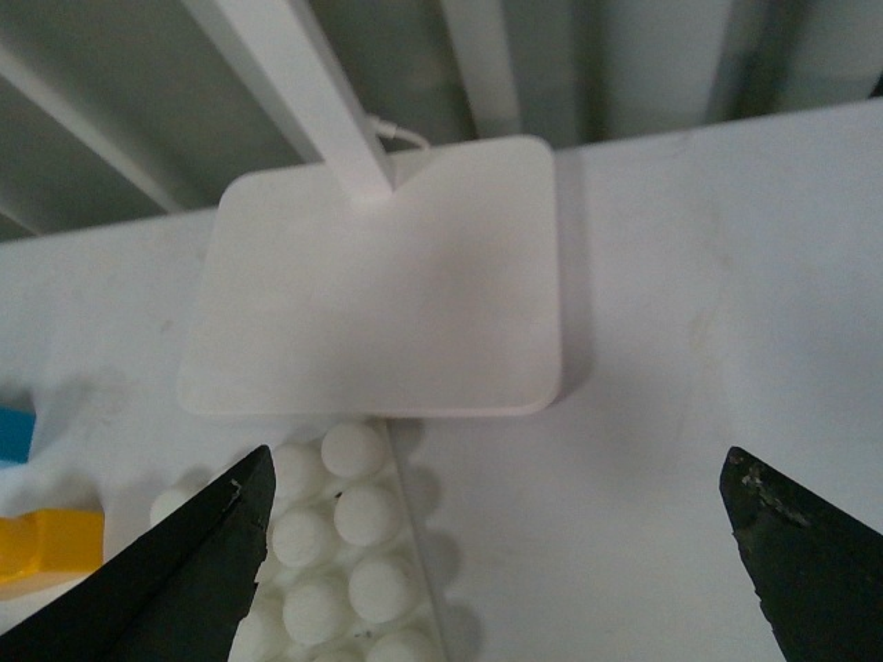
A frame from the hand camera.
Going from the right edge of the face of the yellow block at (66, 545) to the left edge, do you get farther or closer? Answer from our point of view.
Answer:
Closer.
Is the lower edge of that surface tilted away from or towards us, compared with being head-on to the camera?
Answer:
Towards us.
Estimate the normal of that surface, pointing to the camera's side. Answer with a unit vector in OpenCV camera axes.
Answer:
x=0.90, y=-0.42, z=-0.08
